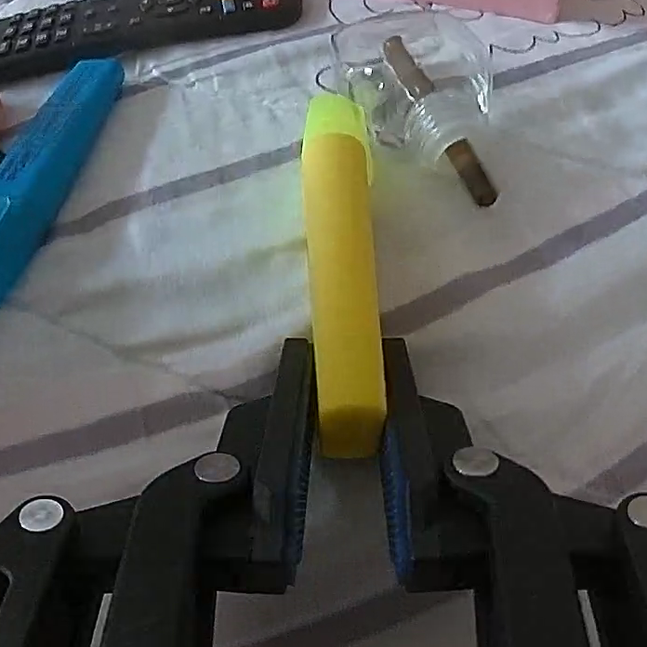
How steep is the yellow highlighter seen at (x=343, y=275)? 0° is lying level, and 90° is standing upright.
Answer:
3 degrees.
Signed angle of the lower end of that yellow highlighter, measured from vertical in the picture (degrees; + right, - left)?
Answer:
3
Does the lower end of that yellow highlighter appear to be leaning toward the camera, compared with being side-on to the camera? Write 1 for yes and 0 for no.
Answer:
1
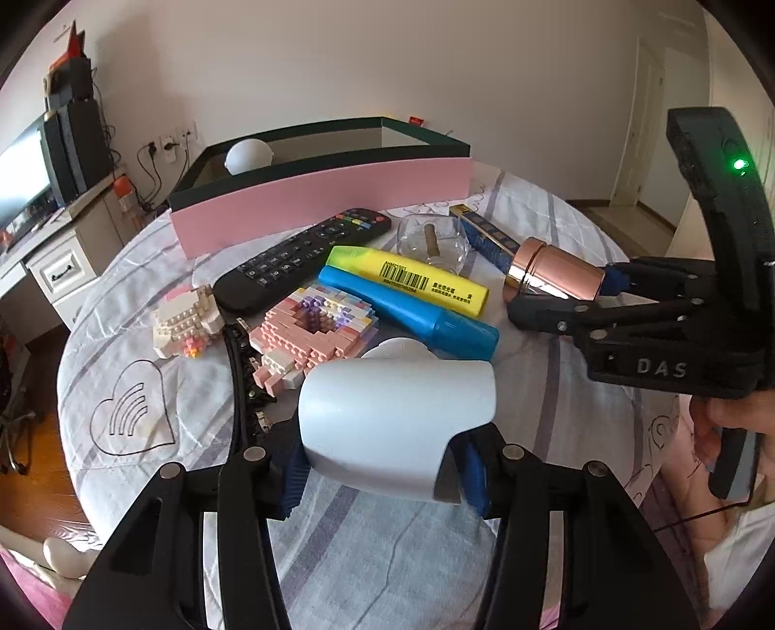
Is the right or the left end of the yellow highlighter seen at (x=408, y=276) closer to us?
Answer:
Right.
